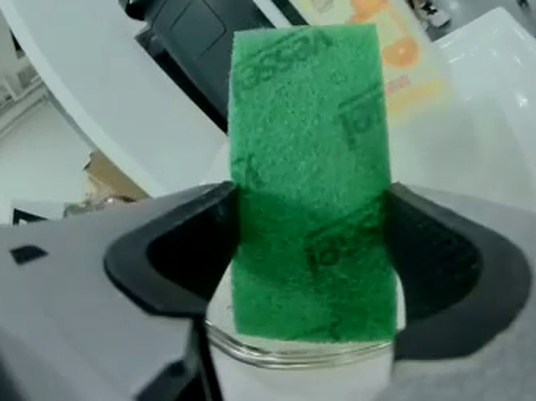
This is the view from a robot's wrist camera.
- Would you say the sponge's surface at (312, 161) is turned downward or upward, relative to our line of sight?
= Downward
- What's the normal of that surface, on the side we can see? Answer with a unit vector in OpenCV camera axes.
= (-0.22, 0.34, -0.91)
